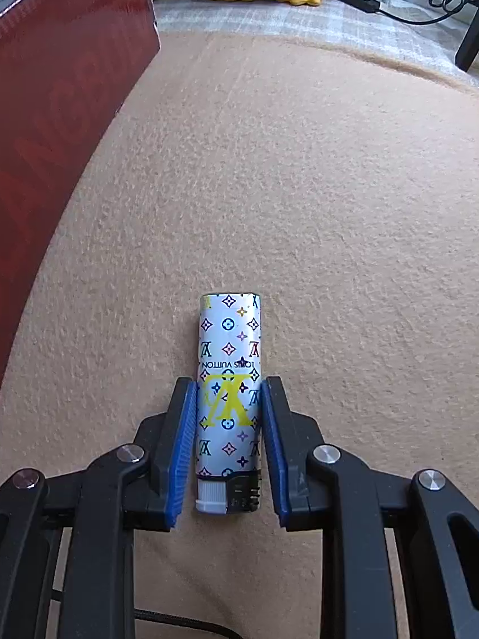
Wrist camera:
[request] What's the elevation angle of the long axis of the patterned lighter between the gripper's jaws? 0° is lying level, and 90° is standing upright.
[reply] 2°
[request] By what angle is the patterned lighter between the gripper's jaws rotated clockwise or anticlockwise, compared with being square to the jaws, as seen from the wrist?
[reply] clockwise by 2°
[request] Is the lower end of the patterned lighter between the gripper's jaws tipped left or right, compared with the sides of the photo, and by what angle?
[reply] left by 2°
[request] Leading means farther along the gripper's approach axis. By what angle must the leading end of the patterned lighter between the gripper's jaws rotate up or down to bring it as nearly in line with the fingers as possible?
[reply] turn it down by 54°
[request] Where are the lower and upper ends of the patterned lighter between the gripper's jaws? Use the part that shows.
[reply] (x=224, y=513) and (x=231, y=293)
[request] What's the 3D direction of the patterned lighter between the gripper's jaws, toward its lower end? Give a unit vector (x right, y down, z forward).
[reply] (-0.02, 0.95, -0.30)
